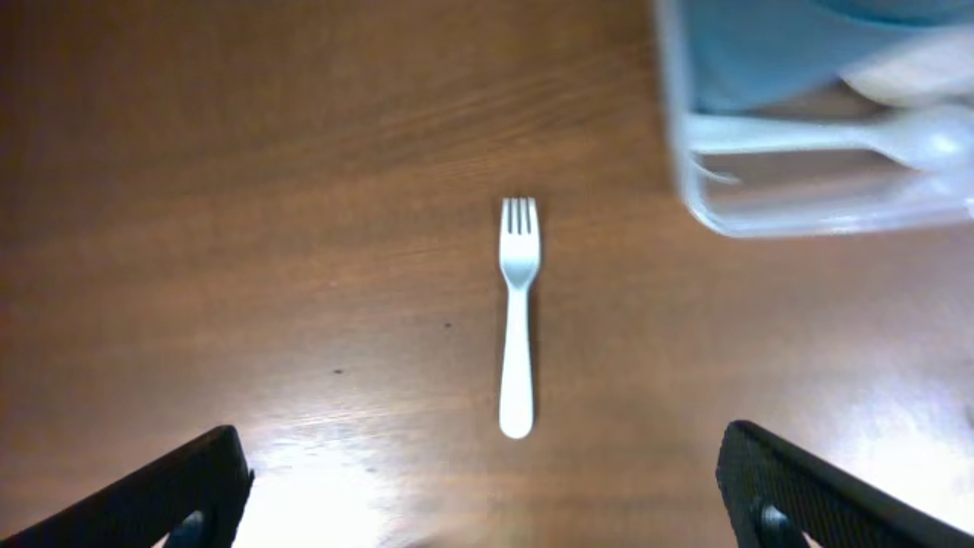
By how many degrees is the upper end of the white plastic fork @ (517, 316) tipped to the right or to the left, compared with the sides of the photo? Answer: 2 degrees right
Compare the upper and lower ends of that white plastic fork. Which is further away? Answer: lower
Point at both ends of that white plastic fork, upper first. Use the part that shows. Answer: (521, 198) and (514, 437)
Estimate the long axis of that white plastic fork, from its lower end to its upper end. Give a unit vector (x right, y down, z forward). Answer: x=0.02, y=-0.99, z=-0.16
